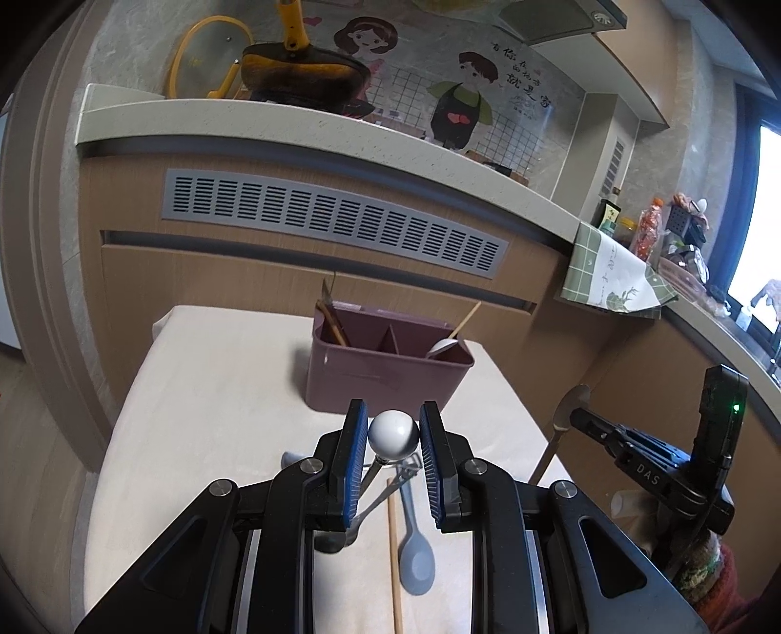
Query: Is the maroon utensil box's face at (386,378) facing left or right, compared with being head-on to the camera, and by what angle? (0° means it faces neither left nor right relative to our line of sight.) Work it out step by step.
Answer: Normal (right, down, forward): x=0.14, y=0.54, z=-0.83
Result: Right by 10°
